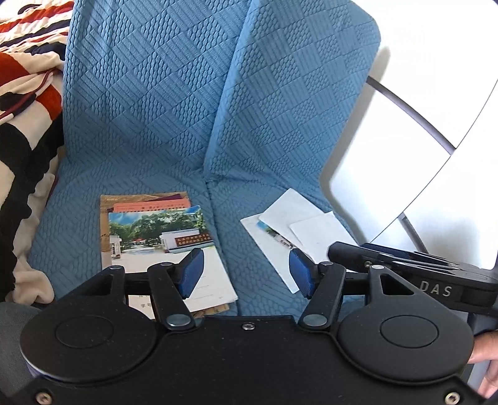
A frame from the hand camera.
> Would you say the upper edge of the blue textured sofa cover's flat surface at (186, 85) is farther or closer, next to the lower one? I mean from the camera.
closer
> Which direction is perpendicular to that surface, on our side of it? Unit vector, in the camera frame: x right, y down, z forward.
(0.24, 0.66, -0.71)
